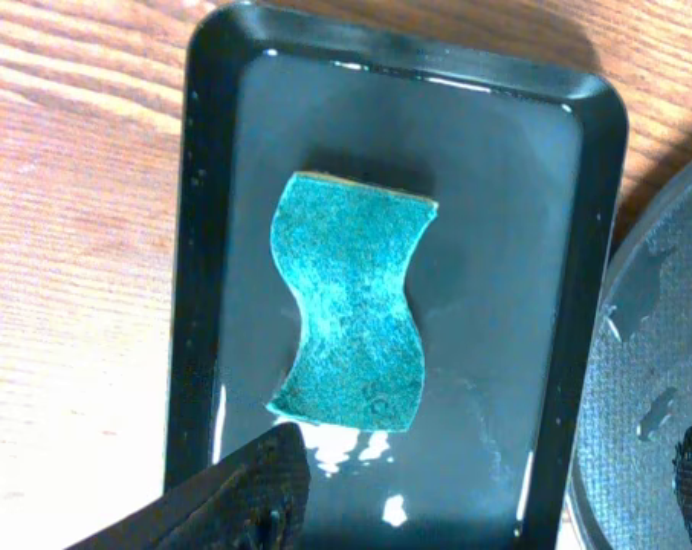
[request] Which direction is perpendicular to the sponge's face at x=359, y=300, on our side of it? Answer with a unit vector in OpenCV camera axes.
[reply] [-0.09, 0.16, -0.98]
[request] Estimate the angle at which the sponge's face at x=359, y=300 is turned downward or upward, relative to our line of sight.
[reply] Down by 12 degrees
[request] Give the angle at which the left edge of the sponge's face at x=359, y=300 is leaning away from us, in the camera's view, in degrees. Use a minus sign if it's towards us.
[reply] 4
